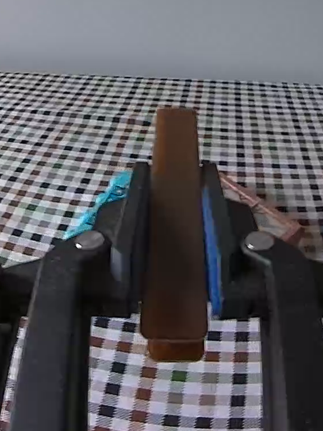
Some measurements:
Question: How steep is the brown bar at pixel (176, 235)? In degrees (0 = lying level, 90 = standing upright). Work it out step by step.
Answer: Ends: lower (173, 360); upper (178, 108)
Axis, upper to lower (right, down, forward): [-0.05, 0.82, -0.57]
Up: [-0.01, -0.67, -0.74]
Result: 7 deg.

